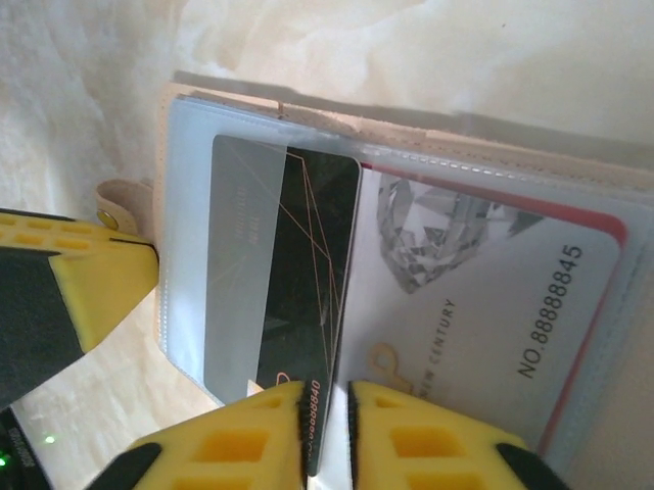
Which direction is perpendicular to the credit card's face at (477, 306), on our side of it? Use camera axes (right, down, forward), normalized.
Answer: x=-0.57, y=0.14, z=-0.81
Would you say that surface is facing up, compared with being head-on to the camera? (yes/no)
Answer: No.
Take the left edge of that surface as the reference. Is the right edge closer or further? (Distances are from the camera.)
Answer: Closer.
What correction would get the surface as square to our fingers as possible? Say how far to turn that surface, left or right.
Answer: Turn it 36° right.
